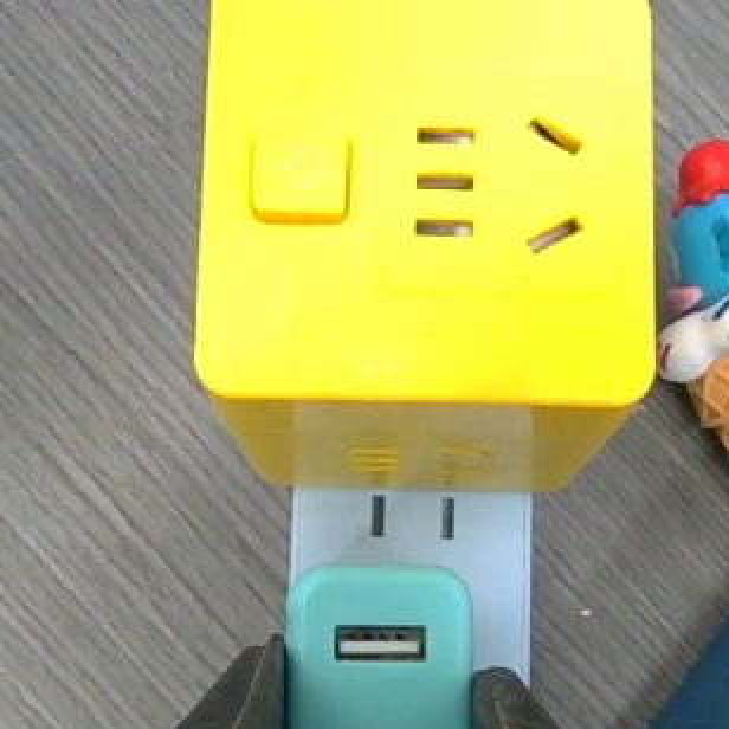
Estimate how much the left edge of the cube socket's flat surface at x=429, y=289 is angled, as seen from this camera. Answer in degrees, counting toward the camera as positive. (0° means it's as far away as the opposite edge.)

3

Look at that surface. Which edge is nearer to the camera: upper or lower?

Lower.

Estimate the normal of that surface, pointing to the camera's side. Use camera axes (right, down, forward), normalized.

[-0.01, -0.30, -0.95]

